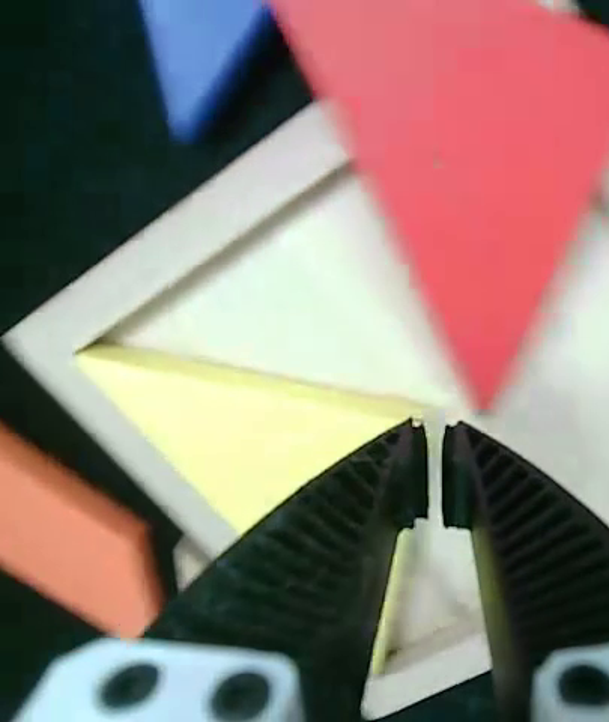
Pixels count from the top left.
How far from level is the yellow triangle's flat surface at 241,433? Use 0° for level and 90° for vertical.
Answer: 1°
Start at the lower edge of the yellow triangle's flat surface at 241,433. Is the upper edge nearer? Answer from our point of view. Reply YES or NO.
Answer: YES
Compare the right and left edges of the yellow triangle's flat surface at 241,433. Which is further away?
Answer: the left edge
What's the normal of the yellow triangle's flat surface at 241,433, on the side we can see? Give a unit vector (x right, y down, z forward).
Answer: x=-0.22, y=0.39, z=-0.89
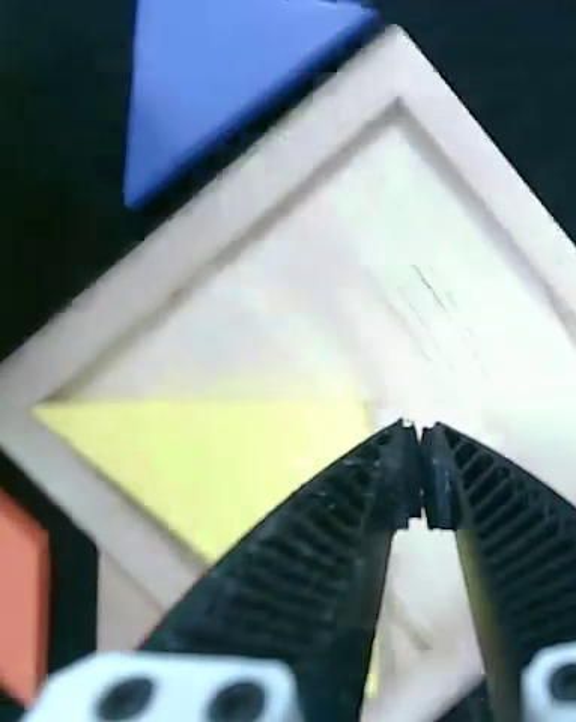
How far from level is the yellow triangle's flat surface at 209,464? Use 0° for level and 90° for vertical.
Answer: 1°
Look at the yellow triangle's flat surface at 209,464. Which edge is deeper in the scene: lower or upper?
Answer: the lower edge
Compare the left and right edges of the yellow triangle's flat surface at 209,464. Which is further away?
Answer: the left edge
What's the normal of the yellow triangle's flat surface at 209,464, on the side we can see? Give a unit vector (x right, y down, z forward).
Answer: x=-0.09, y=0.08, z=-0.99
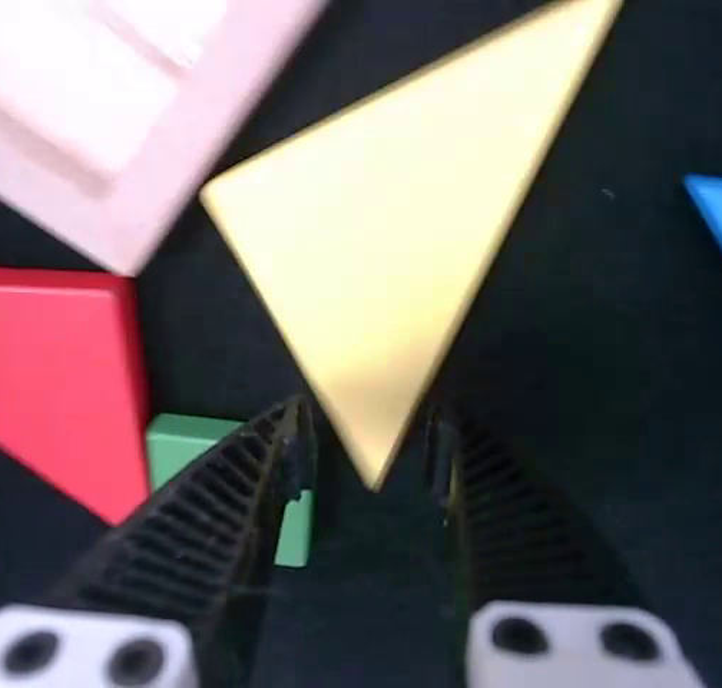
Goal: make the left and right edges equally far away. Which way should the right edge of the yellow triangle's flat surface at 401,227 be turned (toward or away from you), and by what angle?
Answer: turn it away from me by 1°
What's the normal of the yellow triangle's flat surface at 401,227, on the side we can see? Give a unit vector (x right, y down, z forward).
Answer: x=-0.07, y=0.48, z=-0.87
